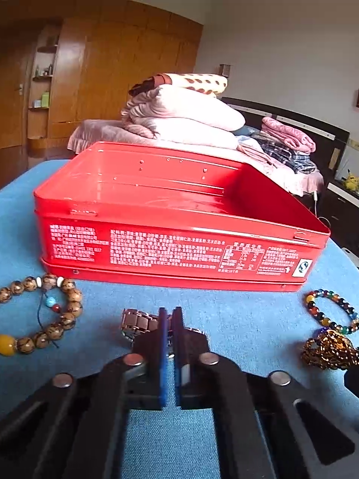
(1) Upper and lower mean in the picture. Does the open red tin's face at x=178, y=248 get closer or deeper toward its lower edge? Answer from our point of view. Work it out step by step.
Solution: Normal (right, down, forward): x=0.11, y=0.54, z=-0.84
Result: Deeper.
